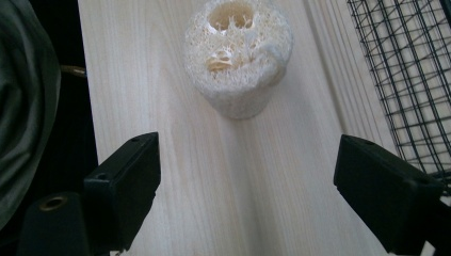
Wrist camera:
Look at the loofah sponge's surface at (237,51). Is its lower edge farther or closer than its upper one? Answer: Closer.
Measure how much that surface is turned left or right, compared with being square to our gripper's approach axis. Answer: 18 degrees left.
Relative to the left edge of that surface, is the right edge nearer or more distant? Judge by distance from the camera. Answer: Nearer.
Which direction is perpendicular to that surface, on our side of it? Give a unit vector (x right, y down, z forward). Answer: (-0.25, -0.22, -0.94)
